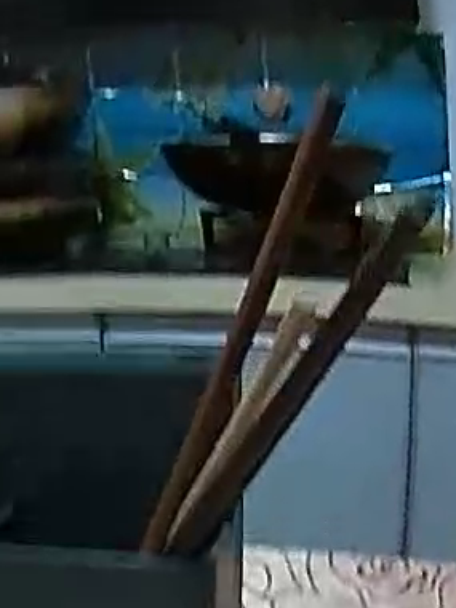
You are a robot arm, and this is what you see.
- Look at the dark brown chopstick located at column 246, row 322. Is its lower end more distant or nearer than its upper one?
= more distant
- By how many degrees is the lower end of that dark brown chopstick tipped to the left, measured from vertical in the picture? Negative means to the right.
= 22
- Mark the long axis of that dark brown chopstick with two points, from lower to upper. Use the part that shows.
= column 150, row 554 and column 334, row 90
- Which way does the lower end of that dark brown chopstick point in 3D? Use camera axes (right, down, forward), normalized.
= x=-0.36, y=0.90, z=0.24
